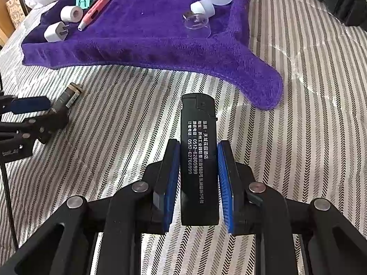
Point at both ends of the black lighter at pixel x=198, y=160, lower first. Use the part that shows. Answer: x=200, y=226 and x=196, y=93
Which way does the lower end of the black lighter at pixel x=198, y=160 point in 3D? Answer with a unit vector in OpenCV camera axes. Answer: x=0.01, y=0.96, z=-0.26
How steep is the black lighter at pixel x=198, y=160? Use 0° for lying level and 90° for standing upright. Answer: 7 degrees.
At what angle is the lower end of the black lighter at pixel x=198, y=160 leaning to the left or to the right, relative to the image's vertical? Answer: Right by 2 degrees.
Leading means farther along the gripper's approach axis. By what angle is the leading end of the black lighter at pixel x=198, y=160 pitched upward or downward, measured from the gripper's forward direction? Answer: Up by 48 degrees.
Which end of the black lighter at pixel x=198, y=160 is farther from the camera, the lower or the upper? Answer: Upper.
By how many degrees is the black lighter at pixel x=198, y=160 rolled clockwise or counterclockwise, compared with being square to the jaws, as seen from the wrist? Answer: CCW by 3 degrees.
